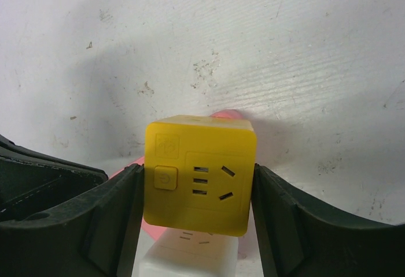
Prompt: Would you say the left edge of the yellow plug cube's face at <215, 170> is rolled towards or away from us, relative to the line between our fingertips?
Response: Away from us.

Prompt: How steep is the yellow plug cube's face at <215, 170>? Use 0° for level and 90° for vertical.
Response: 19 deg.

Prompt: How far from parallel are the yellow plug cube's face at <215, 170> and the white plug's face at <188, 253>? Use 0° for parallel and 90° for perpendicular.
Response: 76 deg.

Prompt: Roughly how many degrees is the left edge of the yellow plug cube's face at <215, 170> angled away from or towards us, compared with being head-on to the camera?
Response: Away from us by 7 deg.

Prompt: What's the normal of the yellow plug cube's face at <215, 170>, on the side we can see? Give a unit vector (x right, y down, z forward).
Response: (-0.17, 0.06, -0.98)

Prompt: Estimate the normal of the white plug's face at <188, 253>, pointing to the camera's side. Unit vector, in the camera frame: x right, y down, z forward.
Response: (0.03, -0.95, -0.31)

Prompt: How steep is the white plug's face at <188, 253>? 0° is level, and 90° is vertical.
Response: 82 deg.

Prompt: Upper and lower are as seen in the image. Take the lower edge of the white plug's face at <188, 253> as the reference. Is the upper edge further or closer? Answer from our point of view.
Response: Further.

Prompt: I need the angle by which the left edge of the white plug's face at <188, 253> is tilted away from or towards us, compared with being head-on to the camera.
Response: 0 deg.

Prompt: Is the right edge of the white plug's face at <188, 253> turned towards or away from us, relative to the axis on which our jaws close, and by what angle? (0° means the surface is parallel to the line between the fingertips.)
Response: Away from us by 1 deg.

